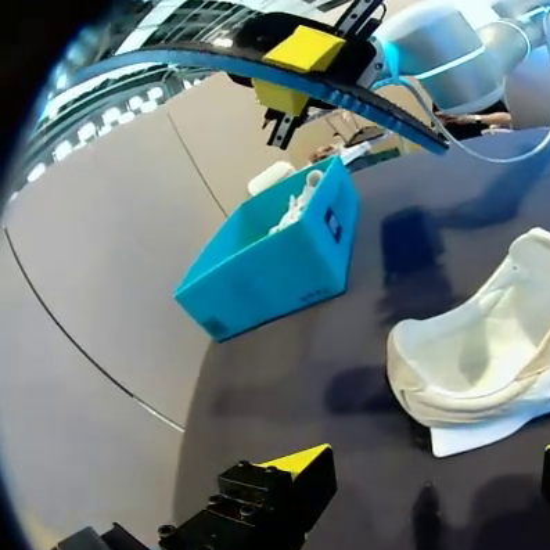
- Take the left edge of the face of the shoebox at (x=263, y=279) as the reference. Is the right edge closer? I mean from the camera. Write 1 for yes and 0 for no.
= 1
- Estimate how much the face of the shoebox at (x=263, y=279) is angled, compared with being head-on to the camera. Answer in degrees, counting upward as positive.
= -41
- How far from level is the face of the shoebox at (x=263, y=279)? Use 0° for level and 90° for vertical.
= 89 degrees.
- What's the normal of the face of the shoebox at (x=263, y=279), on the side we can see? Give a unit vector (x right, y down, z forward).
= x=-0.23, y=0.62, z=-0.75
